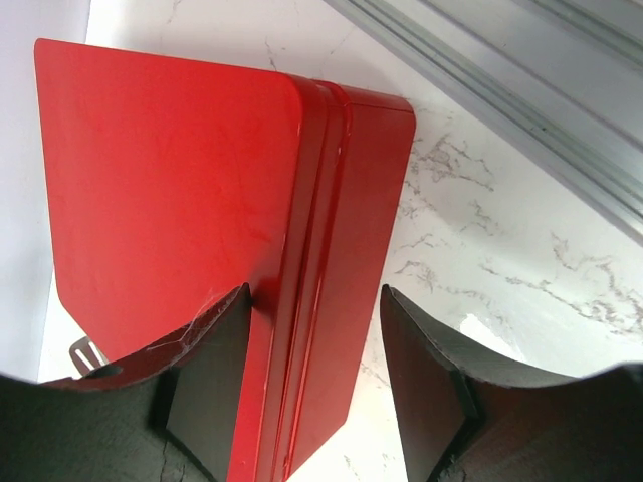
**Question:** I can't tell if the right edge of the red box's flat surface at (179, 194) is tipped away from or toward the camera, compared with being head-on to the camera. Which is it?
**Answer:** toward the camera

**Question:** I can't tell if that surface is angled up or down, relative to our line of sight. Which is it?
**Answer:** down

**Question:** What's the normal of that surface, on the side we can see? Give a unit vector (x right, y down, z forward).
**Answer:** (-0.64, 0.19, -0.75)

